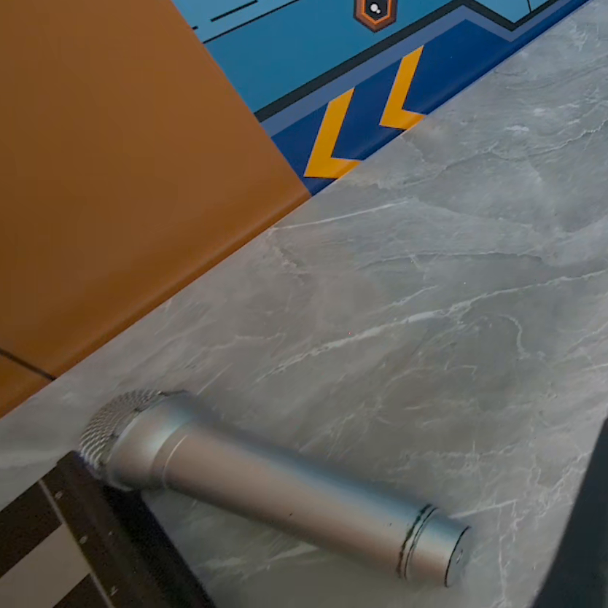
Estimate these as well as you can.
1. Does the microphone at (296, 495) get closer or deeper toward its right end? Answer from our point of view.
closer
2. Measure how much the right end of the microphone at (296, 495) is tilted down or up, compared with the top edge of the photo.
21 degrees down
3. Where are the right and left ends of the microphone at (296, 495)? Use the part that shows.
(465, 560) and (92, 417)
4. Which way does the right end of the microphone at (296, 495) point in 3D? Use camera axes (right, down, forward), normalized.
x=0.72, y=0.29, z=-0.63
